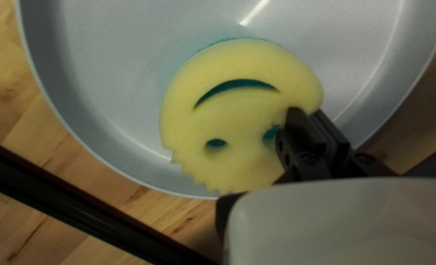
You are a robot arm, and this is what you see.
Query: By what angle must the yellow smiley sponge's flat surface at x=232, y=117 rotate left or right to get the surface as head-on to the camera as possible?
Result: Turn it left by 9°
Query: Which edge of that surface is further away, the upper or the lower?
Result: The lower edge
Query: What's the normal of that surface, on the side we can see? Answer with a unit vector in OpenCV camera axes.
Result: (0.09, 0.52, -0.85)
